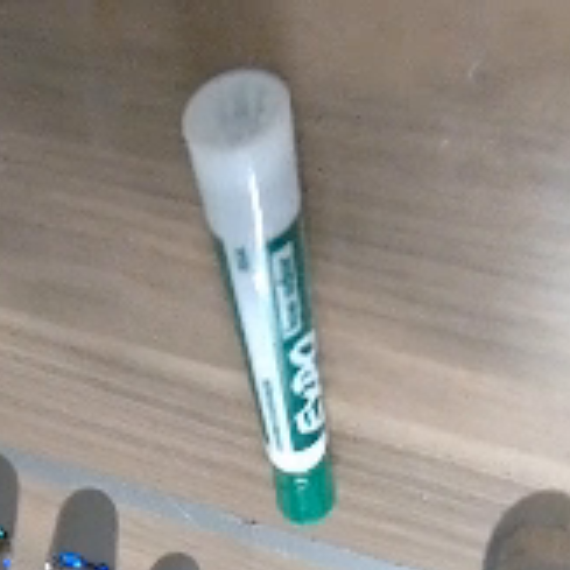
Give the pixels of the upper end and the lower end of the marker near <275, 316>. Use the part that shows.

<231, 70> and <312, 522>

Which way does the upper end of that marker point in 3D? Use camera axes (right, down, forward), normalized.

[-0.14, -0.70, -0.70]

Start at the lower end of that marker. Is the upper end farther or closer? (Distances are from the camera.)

closer

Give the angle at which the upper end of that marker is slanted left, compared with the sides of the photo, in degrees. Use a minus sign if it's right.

10

